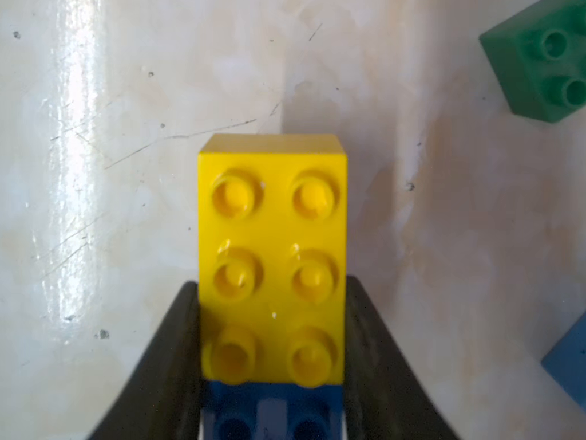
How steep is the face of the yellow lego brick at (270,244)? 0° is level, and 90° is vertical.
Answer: 6°
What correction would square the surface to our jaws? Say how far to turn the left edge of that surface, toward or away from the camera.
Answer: Turn it 1° toward the camera
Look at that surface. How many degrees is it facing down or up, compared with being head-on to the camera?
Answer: 21° down
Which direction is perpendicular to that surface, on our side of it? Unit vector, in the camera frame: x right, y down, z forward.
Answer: [0.02, 0.32, -0.95]
